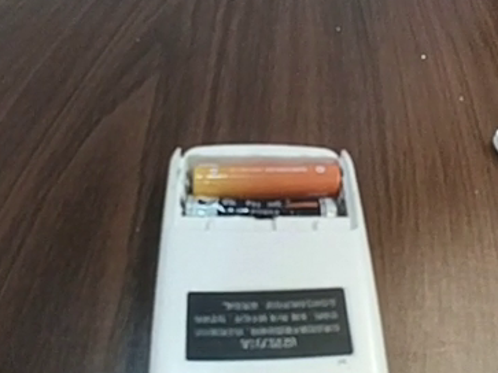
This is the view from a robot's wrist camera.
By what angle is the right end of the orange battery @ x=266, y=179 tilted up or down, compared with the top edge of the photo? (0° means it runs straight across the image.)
1 degree up.
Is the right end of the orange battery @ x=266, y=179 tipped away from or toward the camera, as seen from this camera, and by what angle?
4 degrees away from the camera.
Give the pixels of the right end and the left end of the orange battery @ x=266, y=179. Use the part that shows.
x=341, y=178 and x=192, y=181
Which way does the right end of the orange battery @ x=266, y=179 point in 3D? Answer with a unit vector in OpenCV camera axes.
[1.00, -0.02, 0.02]
